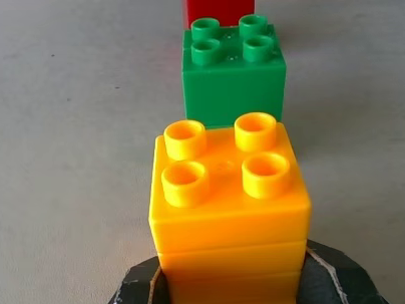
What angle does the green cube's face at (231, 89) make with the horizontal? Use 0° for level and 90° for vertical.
90 degrees
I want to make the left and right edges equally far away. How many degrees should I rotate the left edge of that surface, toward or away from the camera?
Turn it 7 degrees away from the camera
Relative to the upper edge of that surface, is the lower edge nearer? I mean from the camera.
Nope
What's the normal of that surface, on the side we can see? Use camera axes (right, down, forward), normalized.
x=0.06, y=0.61, z=-0.79
